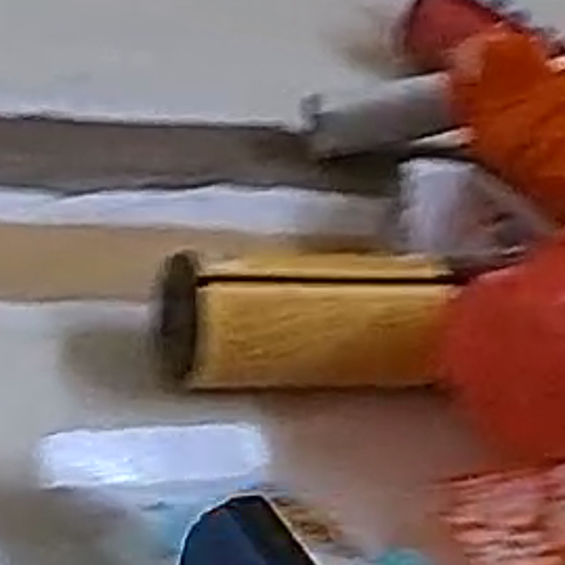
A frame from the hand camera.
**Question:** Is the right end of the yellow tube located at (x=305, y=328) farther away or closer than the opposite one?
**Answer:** farther away

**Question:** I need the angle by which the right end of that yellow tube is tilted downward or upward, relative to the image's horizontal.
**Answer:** upward by 3 degrees

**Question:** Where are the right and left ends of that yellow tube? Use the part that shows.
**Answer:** (x=459, y=318) and (x=150, y=336)

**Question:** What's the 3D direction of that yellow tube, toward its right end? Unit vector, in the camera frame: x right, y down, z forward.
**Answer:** (0.93, -0.04, 0.36)

